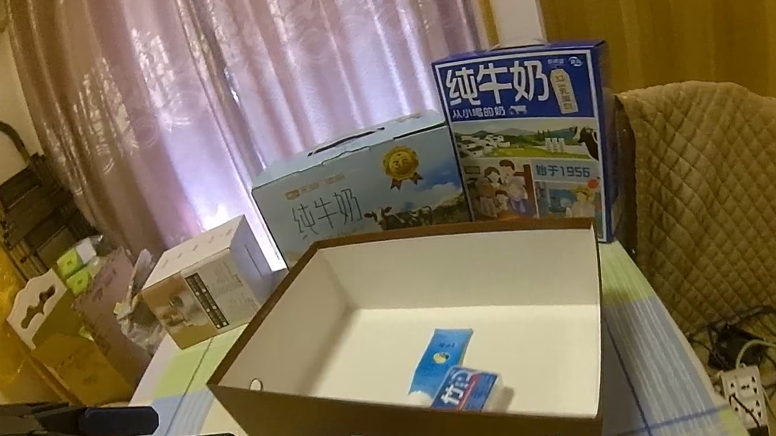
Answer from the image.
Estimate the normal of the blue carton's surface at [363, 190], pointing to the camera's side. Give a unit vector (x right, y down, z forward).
(0.06, 0.40, -0.92)

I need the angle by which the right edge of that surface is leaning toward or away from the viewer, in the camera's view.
0°.

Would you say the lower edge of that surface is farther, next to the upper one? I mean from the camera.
Yes.

